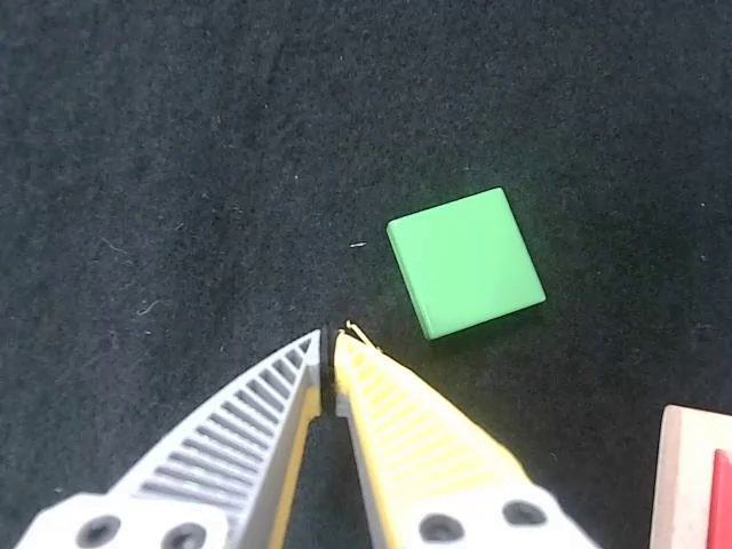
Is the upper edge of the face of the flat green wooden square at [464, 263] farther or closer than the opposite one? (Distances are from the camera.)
Farther
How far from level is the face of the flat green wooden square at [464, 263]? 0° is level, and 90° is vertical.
1°
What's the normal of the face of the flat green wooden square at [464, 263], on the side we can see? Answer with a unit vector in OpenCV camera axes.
(0.05, -0.14, -0.99)
